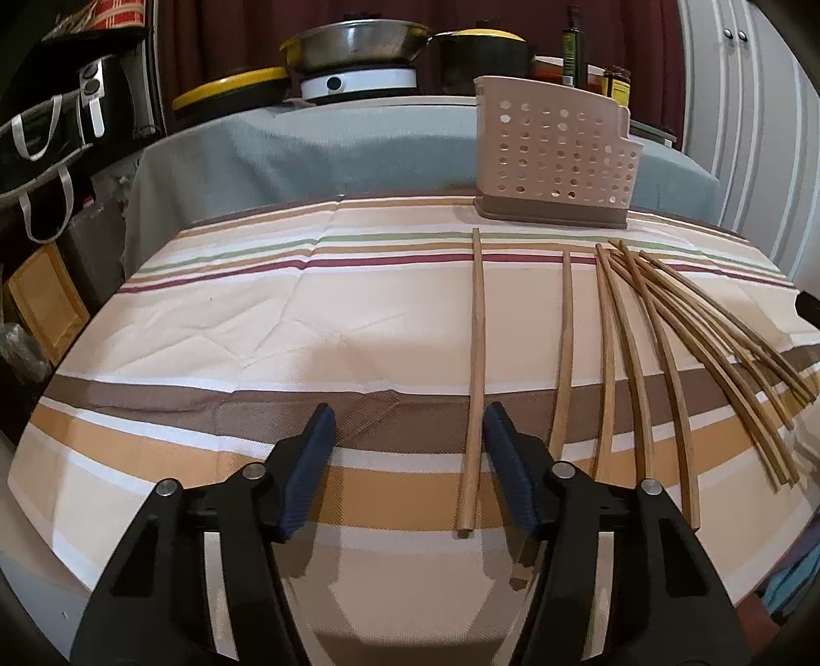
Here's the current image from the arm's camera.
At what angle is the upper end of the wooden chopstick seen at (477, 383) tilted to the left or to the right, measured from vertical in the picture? 2 deg right.
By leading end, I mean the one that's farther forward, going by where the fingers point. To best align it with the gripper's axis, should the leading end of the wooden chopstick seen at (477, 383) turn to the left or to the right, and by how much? Turn it 11 deg left.
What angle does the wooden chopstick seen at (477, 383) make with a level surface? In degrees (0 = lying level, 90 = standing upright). 0 deg.
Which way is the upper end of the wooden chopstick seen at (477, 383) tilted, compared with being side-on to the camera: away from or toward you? Away.
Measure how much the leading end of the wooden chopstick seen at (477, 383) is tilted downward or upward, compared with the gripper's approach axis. 27 deg up.
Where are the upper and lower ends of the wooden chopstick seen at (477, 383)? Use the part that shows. (477, 228) and (465, 536)
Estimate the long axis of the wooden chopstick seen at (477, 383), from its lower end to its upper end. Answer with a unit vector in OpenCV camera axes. [0.17, -0.66, 0.73]
